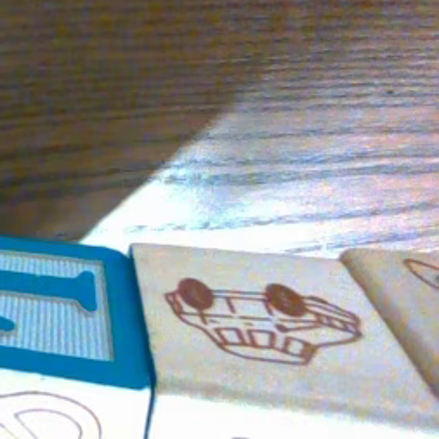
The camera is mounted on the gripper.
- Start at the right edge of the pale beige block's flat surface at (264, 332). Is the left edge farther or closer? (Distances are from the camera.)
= Closer.
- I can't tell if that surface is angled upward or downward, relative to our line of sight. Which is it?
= Upward.
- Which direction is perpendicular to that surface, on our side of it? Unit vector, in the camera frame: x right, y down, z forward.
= x=0.29, y=-0.81, z=-0.51
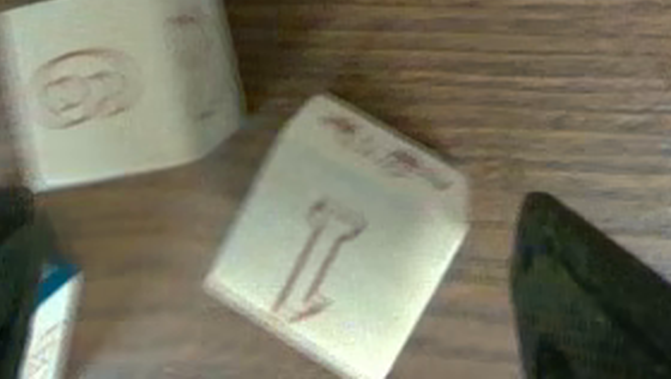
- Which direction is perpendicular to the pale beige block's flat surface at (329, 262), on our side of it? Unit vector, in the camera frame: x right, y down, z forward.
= x=-0.14, y=0.28, z=-0.95
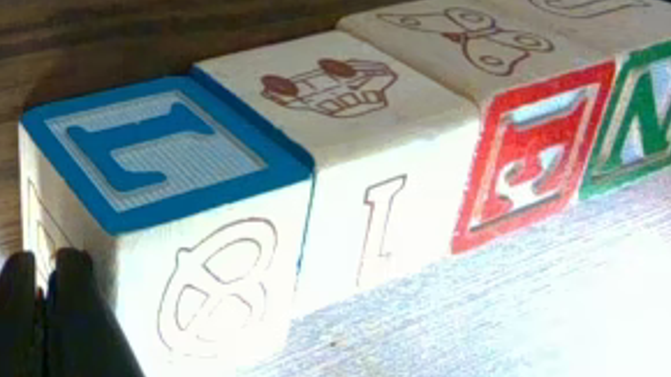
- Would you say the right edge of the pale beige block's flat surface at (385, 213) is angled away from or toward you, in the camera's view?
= Away from me.
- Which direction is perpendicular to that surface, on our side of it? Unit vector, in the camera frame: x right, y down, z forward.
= x=0.66, y=0.51, z=-0.56
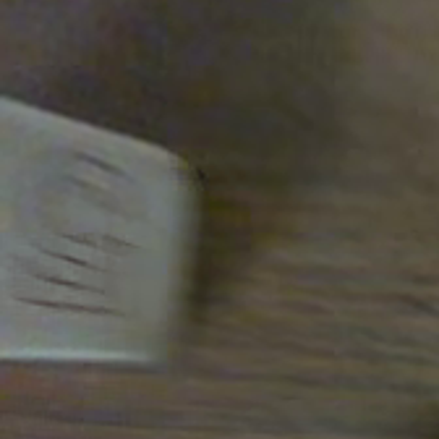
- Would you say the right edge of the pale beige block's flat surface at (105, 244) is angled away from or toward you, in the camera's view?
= Away from me.
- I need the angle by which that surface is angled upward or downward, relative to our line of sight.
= 4 degrees downward.
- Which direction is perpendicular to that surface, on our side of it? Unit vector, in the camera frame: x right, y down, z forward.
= x=0.68, y=0.04, z=-0.73
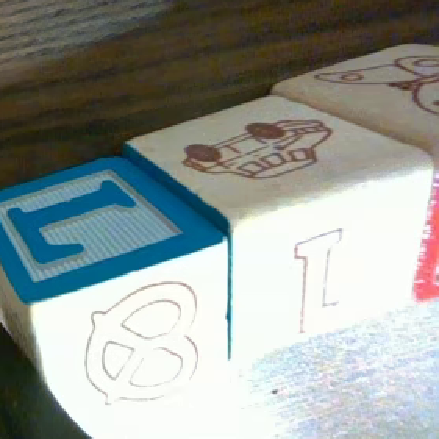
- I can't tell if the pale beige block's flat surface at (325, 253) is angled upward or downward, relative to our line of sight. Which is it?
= Downward.
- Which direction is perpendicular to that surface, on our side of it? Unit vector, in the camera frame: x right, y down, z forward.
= x=0.58, y=0.45, z=-0.67
